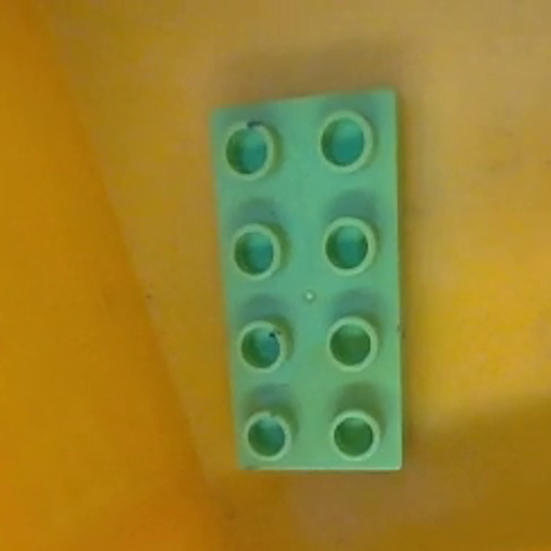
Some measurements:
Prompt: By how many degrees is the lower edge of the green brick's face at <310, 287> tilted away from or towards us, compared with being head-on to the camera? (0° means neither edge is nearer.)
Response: 5° away

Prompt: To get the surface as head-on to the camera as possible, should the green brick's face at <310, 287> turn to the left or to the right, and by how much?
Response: Turn it 10° right

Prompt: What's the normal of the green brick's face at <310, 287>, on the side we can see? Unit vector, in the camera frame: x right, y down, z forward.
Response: [-0.20, 0.08, -0.98]

